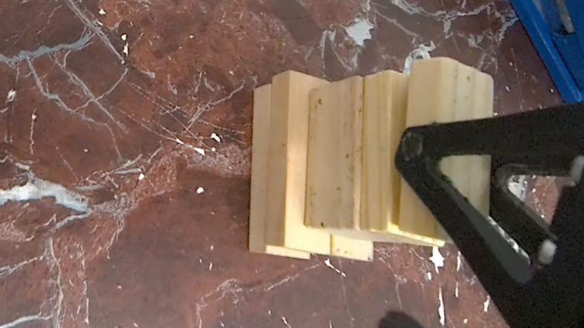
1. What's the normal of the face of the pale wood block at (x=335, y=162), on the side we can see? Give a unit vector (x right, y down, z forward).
x=-0.76, y=-0.17, z=-0.63
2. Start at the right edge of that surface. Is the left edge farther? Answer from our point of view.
Yes
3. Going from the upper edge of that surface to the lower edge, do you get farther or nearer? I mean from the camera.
Nearer
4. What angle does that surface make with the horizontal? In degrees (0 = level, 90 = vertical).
88°
